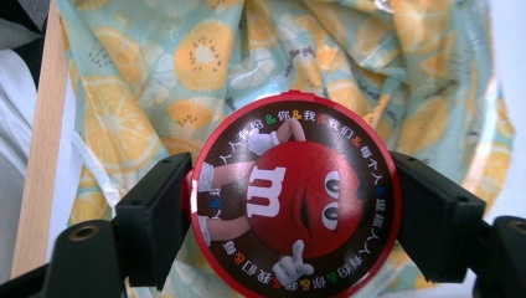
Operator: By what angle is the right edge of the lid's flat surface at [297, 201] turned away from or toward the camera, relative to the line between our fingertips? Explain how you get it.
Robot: Normal (right, down, forward): [0.03, -0.06, -1.00]
Line between the fingertips: [1.00, 0.01, 0.01]
Result: 1° away from the camera
